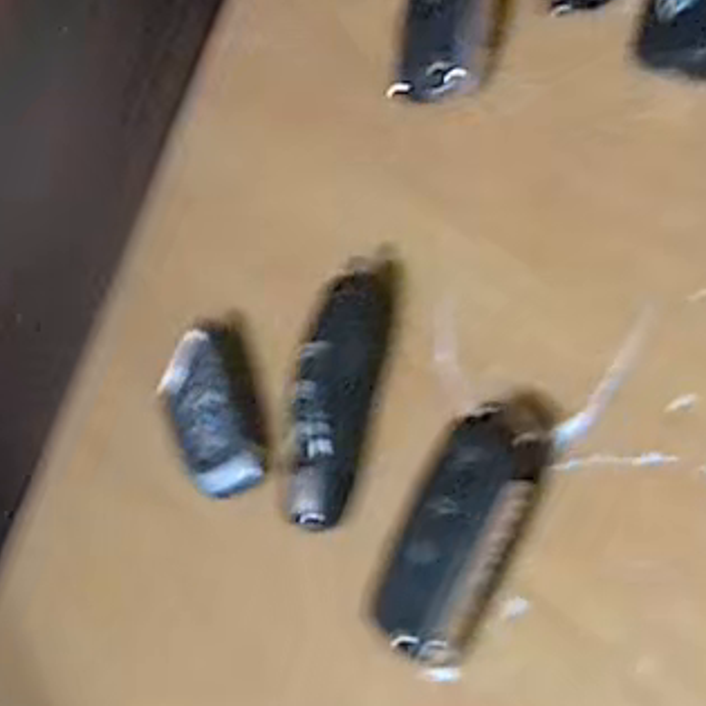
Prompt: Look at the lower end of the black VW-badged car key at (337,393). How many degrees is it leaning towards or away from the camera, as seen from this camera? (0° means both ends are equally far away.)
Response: towards by 5 deg

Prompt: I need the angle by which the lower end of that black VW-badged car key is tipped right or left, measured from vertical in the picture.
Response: left by 12 deg

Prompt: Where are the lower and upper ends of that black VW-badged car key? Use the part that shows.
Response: (307,528) and (367,255)

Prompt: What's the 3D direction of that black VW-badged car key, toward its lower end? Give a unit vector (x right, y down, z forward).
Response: [-0.22, 0.97, -0.12]

